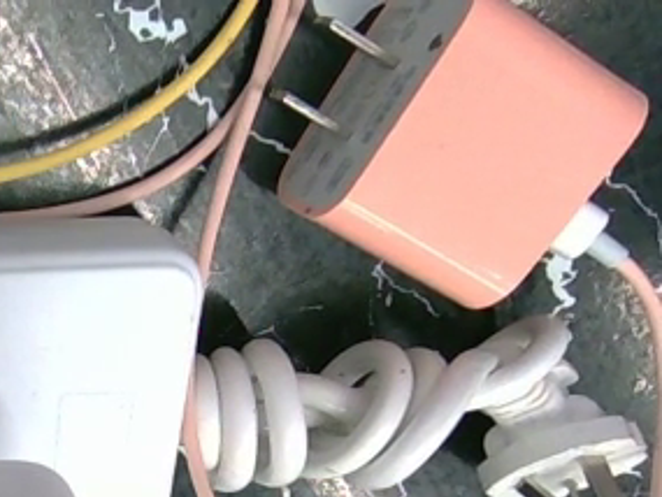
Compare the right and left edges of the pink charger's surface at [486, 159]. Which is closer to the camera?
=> The left edge.
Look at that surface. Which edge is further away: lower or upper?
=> The lower edge.
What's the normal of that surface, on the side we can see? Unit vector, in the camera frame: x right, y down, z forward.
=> (0.44, 0.27, -0.86)
